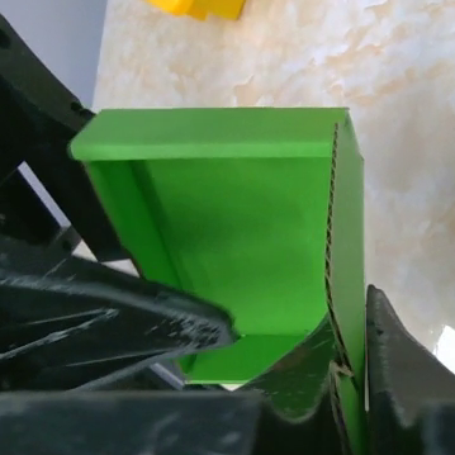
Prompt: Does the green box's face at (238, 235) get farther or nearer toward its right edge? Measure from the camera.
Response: nearer

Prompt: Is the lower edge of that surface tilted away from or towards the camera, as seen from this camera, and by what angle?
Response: away by 42 deg

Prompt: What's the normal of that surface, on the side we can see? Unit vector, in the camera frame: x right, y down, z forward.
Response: (-0.26, 0.64, -0.72)

